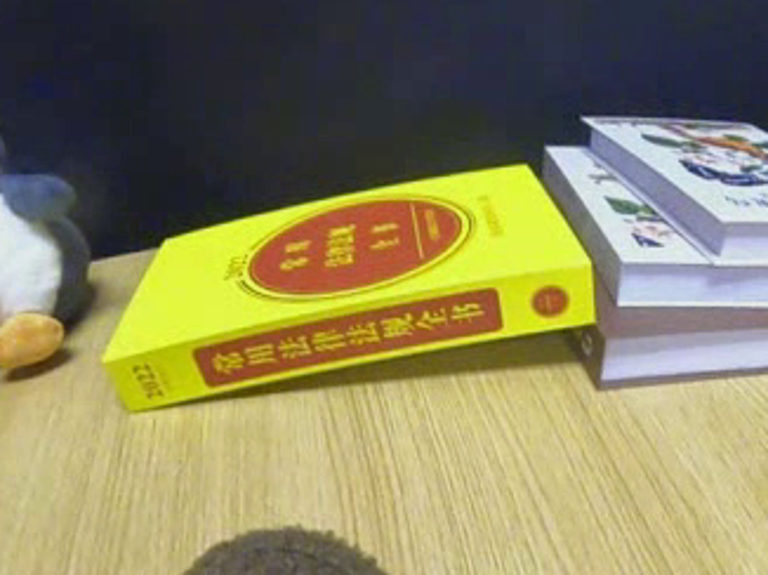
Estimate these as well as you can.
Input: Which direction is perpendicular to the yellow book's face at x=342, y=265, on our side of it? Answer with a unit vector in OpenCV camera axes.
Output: [-0.21, -0.85, -0.48]
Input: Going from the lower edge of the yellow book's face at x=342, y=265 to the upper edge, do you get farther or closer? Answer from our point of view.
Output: farther
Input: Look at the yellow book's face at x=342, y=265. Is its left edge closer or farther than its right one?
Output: farther
